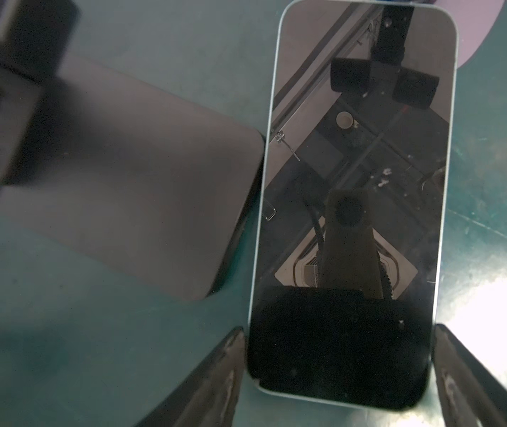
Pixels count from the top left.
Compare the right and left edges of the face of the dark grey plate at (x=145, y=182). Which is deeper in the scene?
Left.

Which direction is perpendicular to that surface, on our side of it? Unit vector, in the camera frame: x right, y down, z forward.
x=-0.37, y=-0.02, z=-0.93

